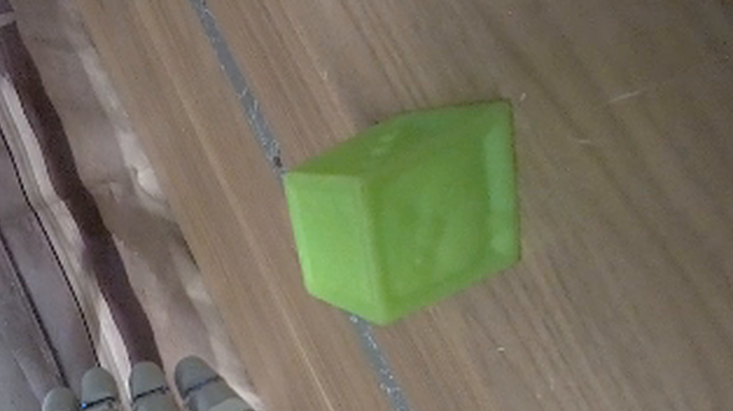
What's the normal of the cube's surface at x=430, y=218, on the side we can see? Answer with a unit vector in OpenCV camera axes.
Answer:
(0.57, 0.07, -0.82)
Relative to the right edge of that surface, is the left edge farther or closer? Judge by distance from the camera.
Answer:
Closer.
